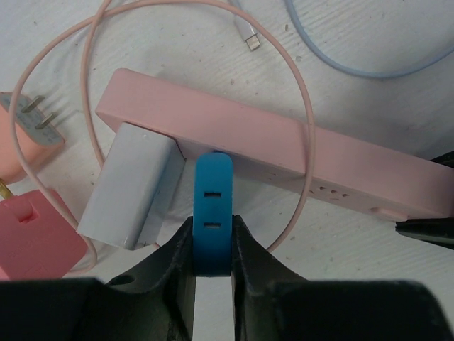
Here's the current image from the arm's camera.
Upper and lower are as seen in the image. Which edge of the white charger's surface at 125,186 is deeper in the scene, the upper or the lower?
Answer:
upper
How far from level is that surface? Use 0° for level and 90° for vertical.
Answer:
27 degrees
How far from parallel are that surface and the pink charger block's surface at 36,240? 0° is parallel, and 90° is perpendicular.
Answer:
72 degrees
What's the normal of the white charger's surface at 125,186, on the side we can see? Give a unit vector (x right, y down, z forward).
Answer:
x=0.05, y=-0.22, z=-0.97
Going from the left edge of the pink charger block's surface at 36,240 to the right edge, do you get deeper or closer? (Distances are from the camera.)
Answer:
deeper
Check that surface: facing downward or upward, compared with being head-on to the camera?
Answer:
up
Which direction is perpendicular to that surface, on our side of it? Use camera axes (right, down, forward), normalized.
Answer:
x=0.88, y=-0.45, z=-0.18
